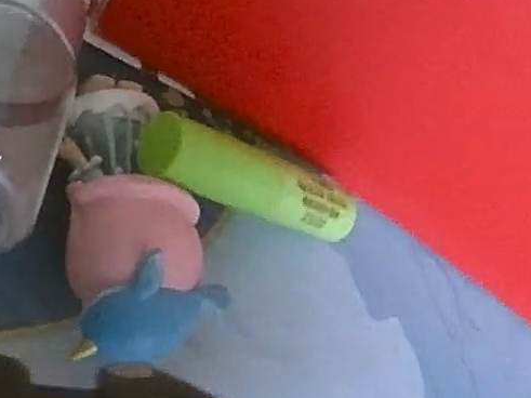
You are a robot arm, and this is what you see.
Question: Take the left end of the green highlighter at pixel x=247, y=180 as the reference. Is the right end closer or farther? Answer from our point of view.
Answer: farther

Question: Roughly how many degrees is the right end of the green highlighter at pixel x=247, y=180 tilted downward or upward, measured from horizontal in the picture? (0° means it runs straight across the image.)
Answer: 22° down

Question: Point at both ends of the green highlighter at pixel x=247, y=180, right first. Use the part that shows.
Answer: x=354, y=226 and x=138, y=136

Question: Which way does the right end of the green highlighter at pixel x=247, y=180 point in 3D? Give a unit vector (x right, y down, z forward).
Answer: x=0.64, y=0.24, z=0.73

